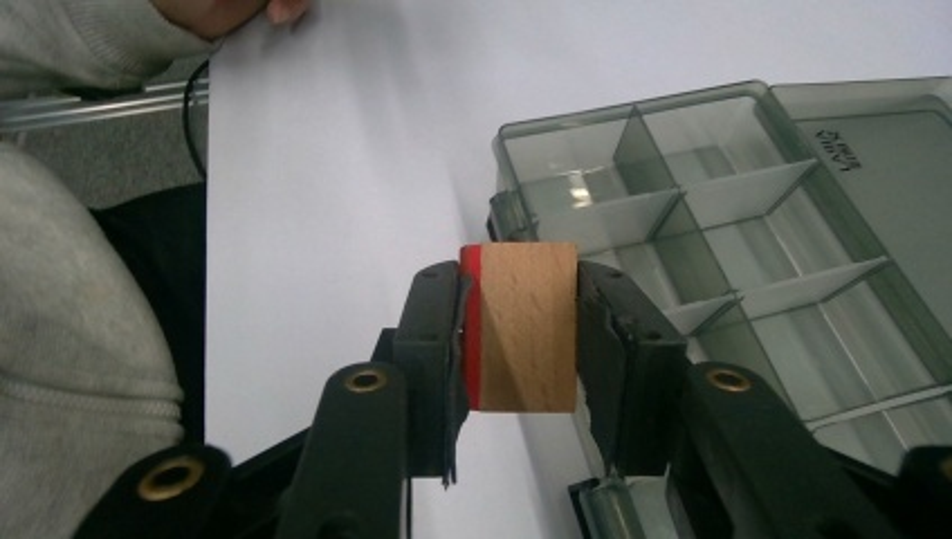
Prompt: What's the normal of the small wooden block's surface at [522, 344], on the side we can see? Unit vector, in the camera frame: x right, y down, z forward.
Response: [-0.11, 0.16, -0.98]

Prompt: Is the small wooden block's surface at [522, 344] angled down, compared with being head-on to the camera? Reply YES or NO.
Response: YES

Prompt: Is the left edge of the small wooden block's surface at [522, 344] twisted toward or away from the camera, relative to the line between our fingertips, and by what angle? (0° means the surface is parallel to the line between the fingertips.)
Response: Away from the camera by 7 degrees.

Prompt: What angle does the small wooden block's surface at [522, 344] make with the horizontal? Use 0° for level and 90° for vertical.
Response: 36 degrees.

